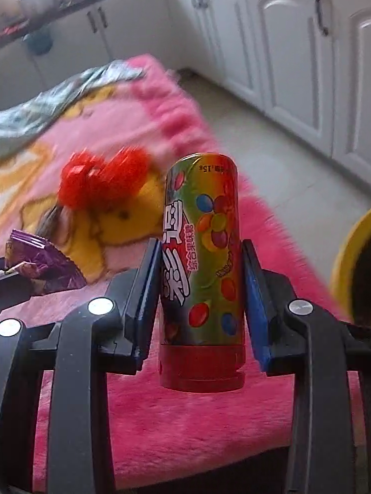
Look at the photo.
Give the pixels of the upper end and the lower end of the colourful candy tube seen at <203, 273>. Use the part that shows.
<201, 152> and <205, 392>
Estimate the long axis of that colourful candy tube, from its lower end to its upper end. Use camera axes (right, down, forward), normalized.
x=0.00, y=-0.98, z=0.21
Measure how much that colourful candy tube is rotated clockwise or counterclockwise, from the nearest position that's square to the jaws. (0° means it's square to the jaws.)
Counterclockwise by 1°.
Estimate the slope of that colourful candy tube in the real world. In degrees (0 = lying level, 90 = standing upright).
22°.
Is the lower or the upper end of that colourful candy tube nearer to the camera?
Lower.
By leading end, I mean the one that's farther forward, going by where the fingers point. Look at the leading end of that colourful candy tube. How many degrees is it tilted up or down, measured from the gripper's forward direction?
Up by 49°.
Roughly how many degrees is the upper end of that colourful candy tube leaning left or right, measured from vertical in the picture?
Left by 1°.
